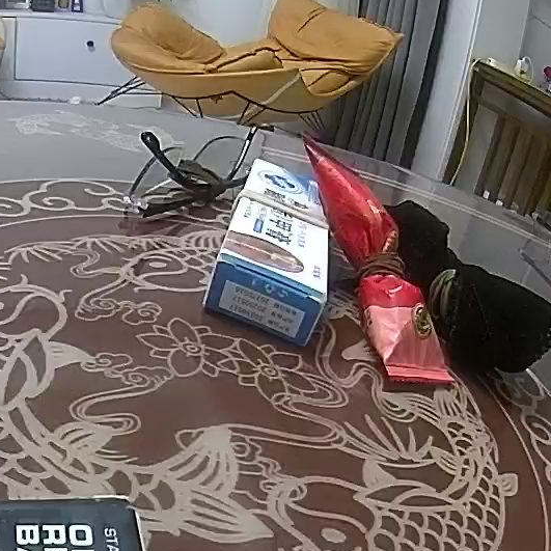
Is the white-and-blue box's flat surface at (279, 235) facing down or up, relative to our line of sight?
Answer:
Up.
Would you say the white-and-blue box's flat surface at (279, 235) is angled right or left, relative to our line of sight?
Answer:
Right.
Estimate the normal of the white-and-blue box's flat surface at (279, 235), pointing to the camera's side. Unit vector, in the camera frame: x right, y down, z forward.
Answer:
[0.32, -0.84, -0.43]
